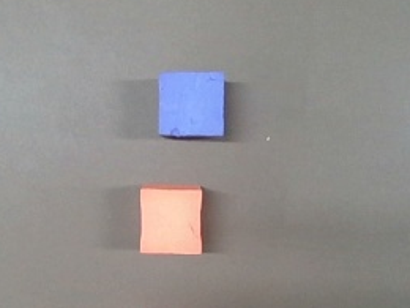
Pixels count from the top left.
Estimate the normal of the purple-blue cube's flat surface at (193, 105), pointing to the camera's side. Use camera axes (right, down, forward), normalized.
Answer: x=0.04, y=0.04, z=-1.00
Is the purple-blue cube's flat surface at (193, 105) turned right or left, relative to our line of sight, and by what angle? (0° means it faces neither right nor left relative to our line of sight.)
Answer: 1 degree right
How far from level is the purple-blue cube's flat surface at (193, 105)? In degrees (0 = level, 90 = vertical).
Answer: 1 degree
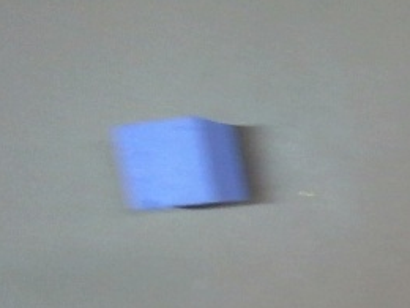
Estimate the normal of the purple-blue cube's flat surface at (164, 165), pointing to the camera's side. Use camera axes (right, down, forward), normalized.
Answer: x=-0.42, y=0.01, z=-0.91
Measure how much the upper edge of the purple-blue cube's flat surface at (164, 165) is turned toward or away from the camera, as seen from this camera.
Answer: 2 degrees toward the camera
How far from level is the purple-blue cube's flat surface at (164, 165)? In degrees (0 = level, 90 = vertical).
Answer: 1 degree
